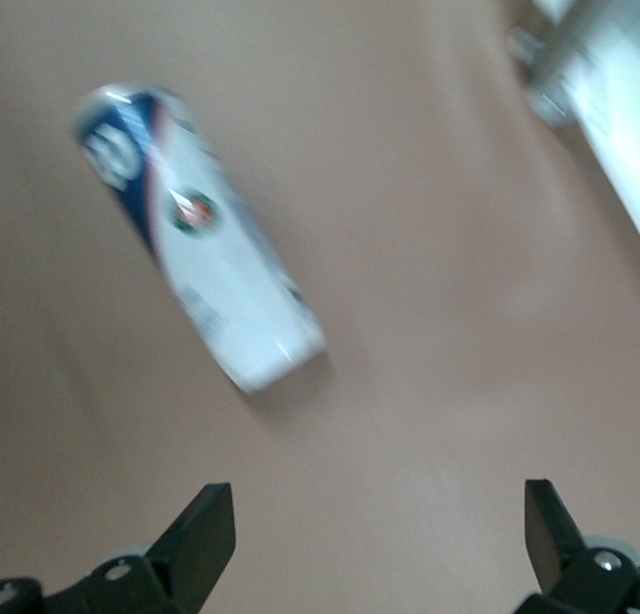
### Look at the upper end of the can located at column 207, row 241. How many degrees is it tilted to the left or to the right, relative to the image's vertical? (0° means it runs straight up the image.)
left by 32°

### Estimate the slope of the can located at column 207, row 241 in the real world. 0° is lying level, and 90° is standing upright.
10°

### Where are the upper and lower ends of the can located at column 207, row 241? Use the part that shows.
column 111, row 84 and column 287, row 372

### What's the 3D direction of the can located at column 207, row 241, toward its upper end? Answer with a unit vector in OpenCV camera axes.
x=-0.50, y=-0.86, z=-0.08

